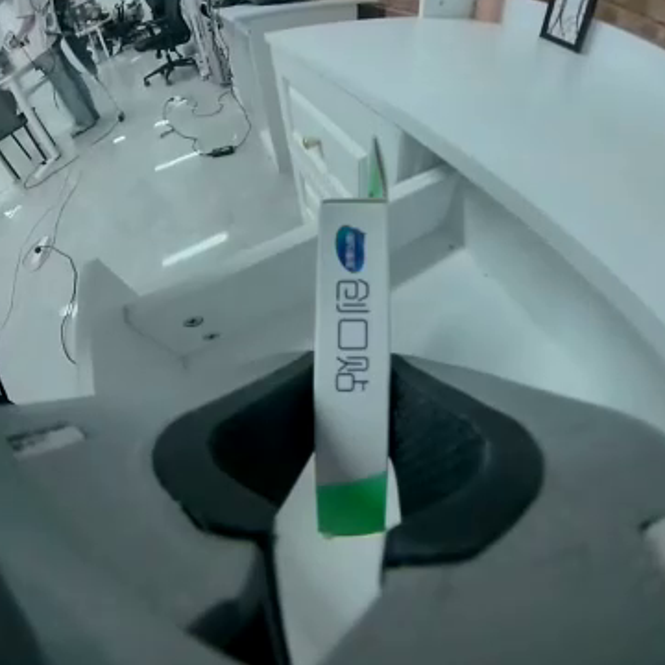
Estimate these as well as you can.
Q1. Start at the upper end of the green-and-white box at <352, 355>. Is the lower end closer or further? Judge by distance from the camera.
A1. Further

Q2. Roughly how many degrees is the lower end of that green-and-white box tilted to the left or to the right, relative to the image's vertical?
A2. 0 degrees

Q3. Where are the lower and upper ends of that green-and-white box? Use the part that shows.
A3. <352, 535> and <353, 197>

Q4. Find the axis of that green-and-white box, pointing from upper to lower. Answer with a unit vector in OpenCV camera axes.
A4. (-0.01, 0.99, 0.15)

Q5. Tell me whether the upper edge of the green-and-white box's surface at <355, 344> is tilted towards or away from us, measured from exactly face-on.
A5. Towards

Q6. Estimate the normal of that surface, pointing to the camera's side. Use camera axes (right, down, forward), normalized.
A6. (-0.12, 0.15, -0.98)

